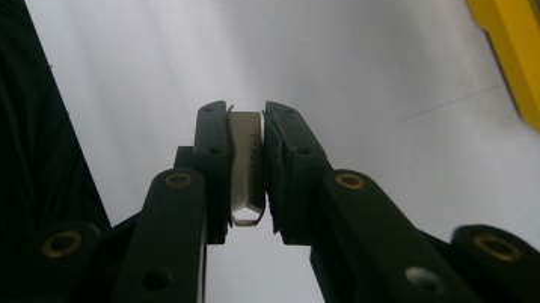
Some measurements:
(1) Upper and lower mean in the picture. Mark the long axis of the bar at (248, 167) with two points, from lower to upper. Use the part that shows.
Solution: (246, 227) and (249, 111)
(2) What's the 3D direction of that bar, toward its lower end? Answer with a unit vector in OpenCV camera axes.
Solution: [0.01, 0.87, -0.50]
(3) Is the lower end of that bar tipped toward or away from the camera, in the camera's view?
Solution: toward
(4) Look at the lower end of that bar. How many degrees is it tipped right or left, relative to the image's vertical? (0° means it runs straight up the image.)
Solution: 1° left
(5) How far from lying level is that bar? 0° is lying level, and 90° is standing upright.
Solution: 38°
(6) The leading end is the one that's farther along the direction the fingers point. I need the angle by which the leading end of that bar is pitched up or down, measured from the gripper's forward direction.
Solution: 37° up
